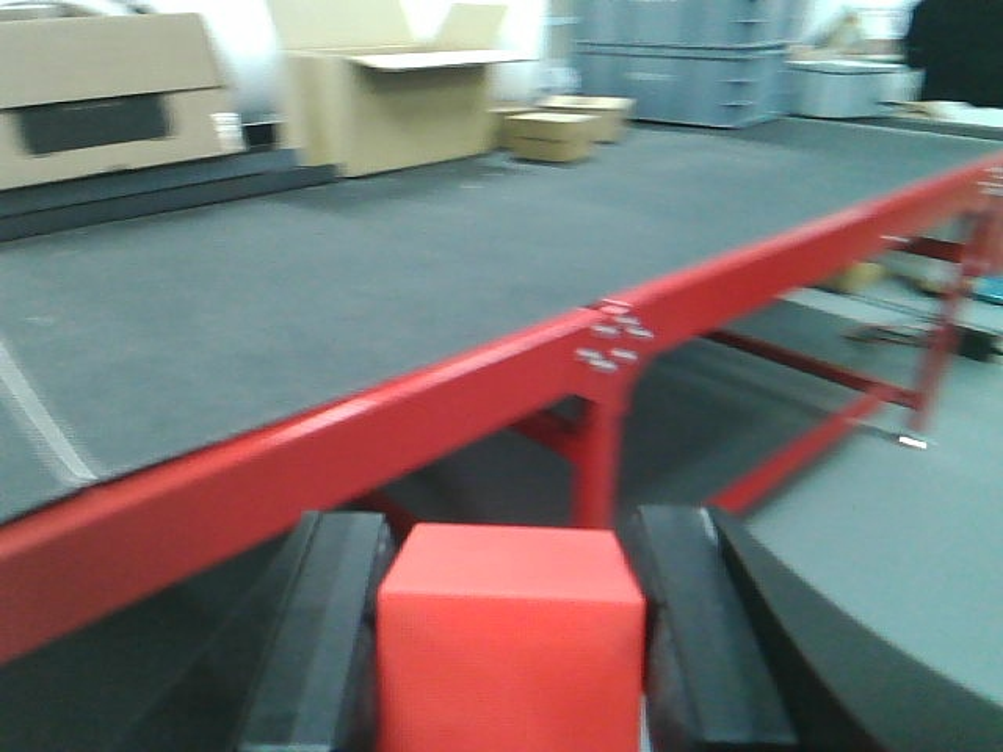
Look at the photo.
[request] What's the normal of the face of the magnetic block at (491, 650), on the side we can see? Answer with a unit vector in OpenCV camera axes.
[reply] [-0.06, 0.15, -0.99]
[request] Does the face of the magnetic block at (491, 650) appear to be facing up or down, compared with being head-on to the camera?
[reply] down
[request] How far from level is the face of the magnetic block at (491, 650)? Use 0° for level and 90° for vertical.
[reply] 72 degrees
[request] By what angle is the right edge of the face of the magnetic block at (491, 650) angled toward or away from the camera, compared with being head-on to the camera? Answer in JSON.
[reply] {"direction": "toward", "degrees": 4}
